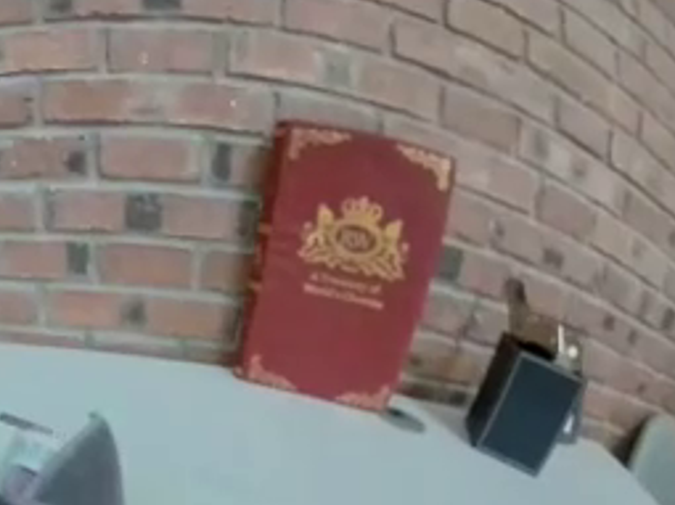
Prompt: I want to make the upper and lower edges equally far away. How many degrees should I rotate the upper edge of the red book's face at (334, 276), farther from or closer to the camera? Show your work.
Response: Normal (right, down, forward): x=0.18, y=0.09, z=-0.98
Result: turn it farther from the camera by 8 degrees

